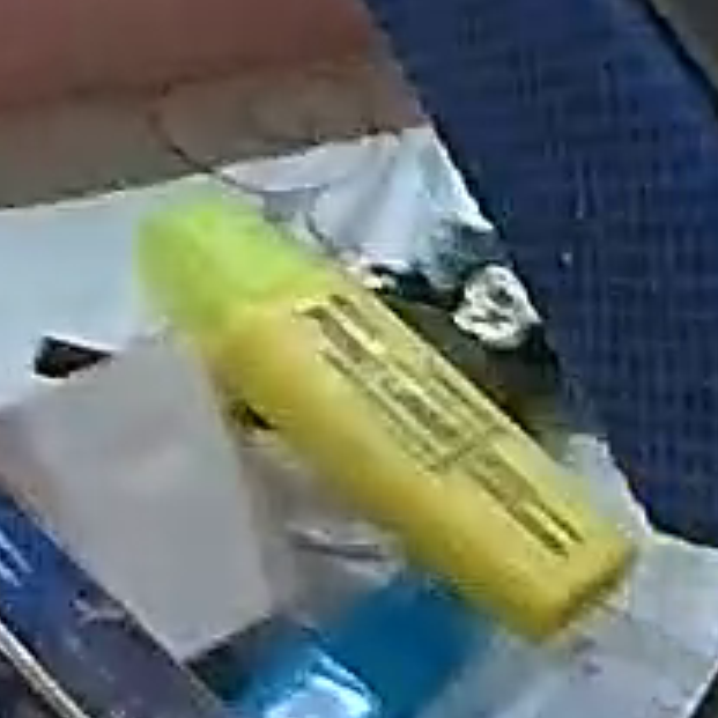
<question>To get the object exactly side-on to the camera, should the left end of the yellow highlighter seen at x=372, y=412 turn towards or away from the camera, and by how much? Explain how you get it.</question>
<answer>Ends: left x=156, y=204; right x=588, y=611
Axis, right to left (right, down, forward): x=-0.65, y=-0.63, z=0.42
Result: turn it 24 degrees towards the camera</answer>
